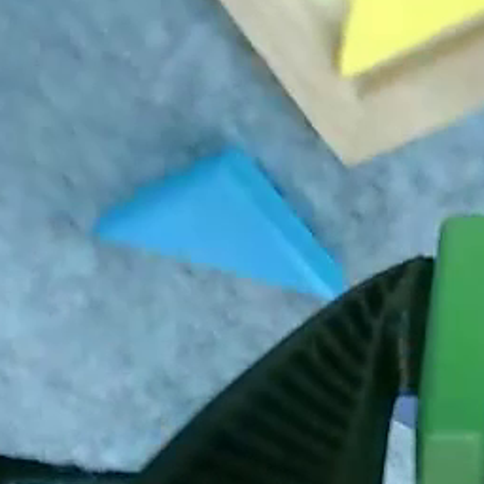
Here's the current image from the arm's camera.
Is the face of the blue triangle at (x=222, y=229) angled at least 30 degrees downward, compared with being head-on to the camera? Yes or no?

Yes

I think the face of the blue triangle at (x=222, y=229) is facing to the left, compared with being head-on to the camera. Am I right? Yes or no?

Yes

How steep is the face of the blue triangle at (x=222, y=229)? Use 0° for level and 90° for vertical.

3 degrees

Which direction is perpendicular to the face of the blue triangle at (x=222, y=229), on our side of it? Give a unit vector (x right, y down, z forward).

(-0.30, 0.63, -0.72)

